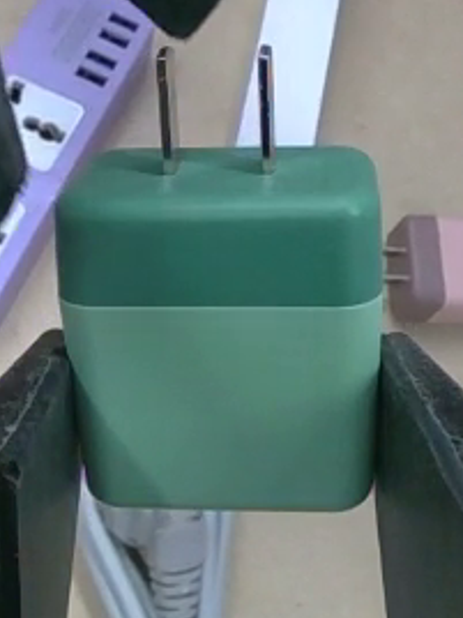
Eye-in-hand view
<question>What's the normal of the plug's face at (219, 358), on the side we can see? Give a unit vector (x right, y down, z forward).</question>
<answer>x=-0.08, y=0.43, z=-0.90</answer>
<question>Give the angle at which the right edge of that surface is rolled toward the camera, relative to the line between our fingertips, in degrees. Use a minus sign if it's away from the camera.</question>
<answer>4</answer>
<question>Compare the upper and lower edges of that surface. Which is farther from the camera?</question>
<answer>the lower edge</answer>
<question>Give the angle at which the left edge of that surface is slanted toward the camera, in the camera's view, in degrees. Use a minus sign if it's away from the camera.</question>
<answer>-6</answer>
